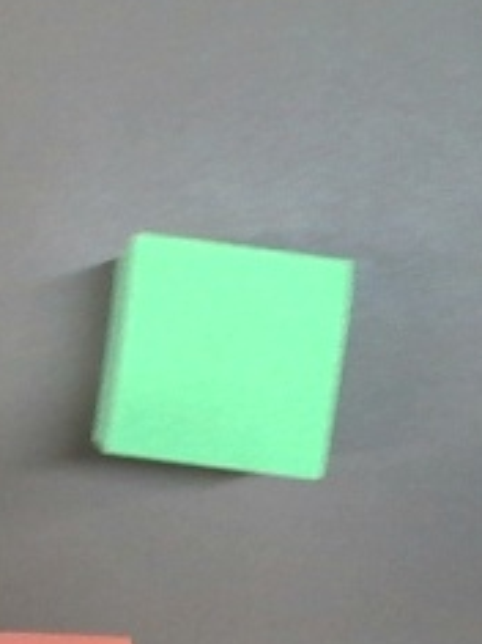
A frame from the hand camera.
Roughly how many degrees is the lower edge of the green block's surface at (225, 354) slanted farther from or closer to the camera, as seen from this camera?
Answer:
closer by 2°
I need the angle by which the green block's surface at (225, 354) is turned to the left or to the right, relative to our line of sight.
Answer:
right by 10°
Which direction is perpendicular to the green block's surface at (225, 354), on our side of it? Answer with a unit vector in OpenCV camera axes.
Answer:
(0.18, -0.06, -0.98)
